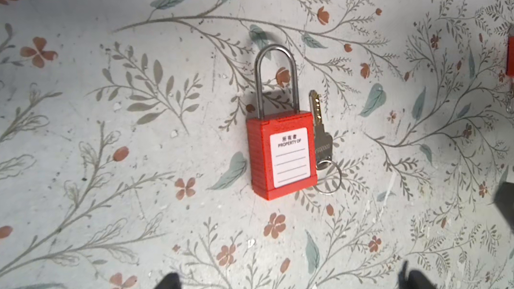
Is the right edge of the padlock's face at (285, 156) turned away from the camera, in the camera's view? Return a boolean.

true

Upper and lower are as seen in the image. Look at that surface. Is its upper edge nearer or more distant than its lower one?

nearer

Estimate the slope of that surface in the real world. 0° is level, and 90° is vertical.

1 deg

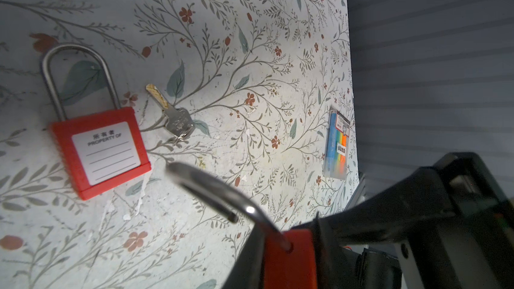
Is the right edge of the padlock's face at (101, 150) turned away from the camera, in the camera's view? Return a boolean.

true

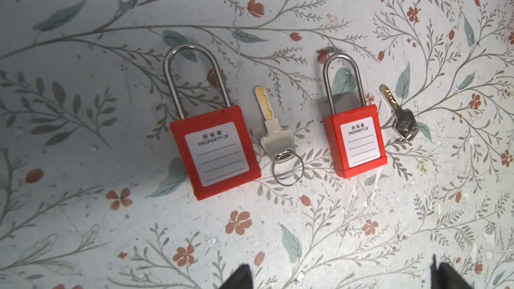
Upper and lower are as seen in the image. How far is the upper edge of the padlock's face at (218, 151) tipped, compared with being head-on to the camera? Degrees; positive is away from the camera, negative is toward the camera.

-3

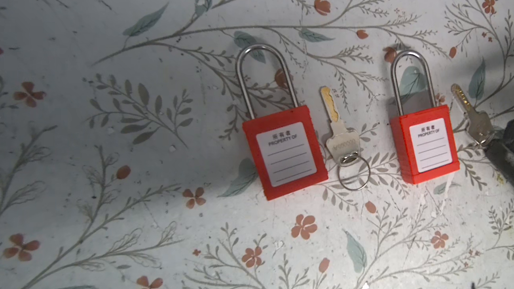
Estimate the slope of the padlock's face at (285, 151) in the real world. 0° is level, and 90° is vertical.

0 deg

